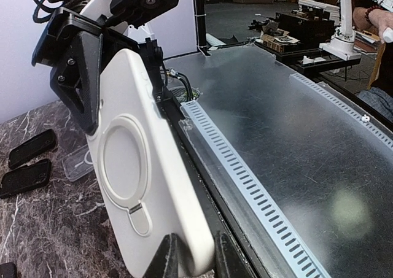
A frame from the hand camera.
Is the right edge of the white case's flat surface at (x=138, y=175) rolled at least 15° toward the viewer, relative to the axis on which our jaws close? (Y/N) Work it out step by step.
Normal (right, down, forward): (-0.57, -0.04, -0.82)
Line between the fingertips: (1.00, -0.02, 0.01)
Result: Y

